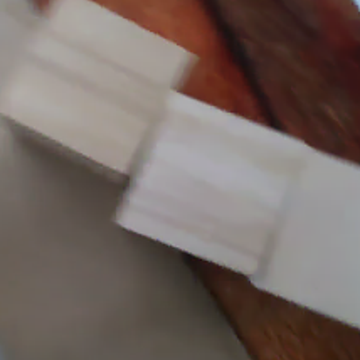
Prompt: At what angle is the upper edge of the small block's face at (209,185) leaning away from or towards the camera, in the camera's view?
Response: Away by 3°.

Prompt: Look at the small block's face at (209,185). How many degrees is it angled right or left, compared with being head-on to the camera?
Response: Right by 6°.

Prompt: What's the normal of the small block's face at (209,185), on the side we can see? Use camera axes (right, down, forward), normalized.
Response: [0.07, -0.07, -1.00]

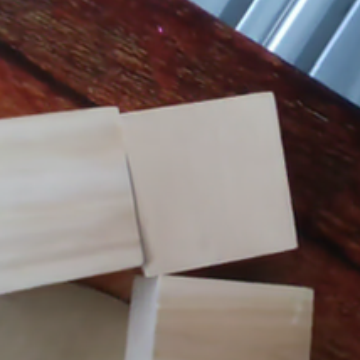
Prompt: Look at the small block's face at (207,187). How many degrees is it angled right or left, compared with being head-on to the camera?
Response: Right by 12°.

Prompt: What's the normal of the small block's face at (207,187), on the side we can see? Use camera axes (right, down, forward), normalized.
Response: [0.17, -0.01, -0.98]

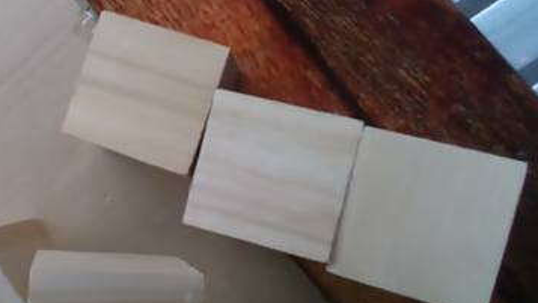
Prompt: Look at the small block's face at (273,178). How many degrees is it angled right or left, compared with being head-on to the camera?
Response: Left by 4°.

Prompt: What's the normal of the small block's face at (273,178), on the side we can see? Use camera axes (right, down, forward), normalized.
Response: [-0.07, -0.01, -1.00]

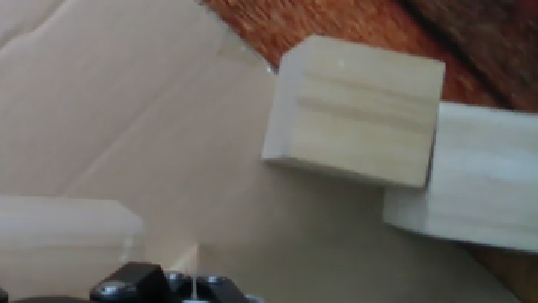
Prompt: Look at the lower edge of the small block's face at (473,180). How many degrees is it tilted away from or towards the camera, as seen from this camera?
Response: Away by 3°.

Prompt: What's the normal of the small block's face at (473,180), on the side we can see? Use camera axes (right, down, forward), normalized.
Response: [0.17, 0.01, -0.98]

